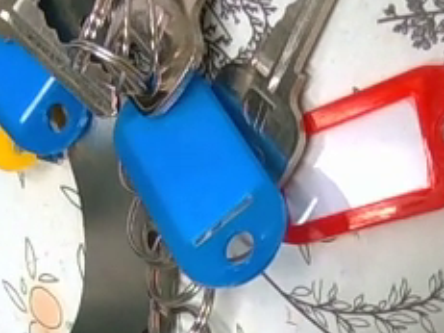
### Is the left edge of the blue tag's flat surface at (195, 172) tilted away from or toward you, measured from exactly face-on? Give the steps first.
Normal (right, down, forward): [-0.44, -0.39, -0.81]
Result: away

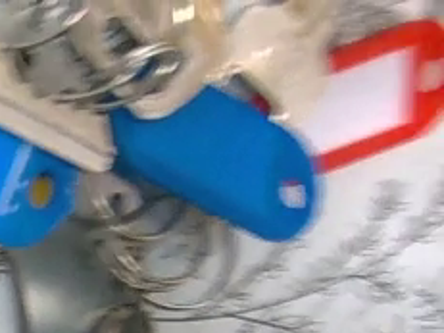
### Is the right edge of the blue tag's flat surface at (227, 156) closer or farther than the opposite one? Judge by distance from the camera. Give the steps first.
Normal (right, down, forward): [0.69, -0.17, -0.70]
Result: farther

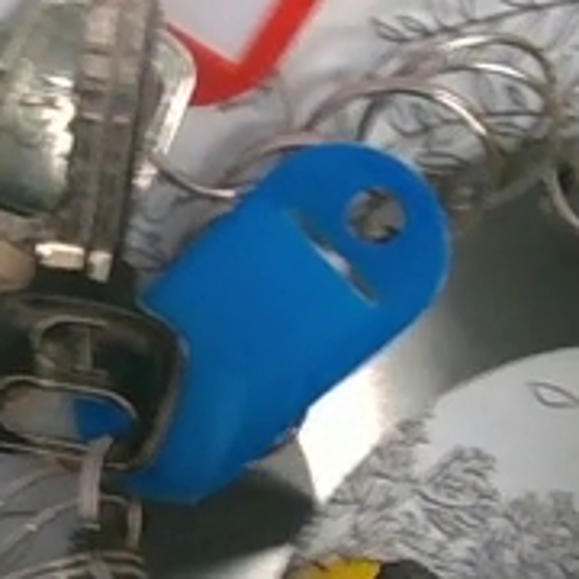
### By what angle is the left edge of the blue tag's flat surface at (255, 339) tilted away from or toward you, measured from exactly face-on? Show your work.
Normal (right, down, forward): [-0.10, 0.19, -0.98]
Result: 7° away

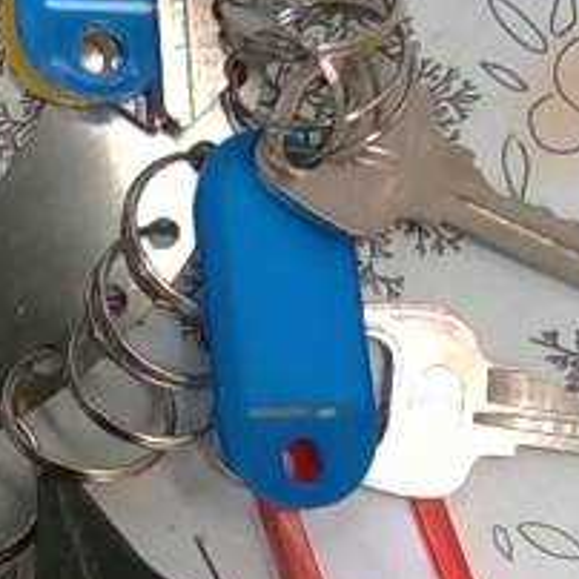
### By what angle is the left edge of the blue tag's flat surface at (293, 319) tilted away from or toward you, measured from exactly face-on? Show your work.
Normal (right, down, forward): [0.24, -0.28, -0.93]
Result: 15° toward

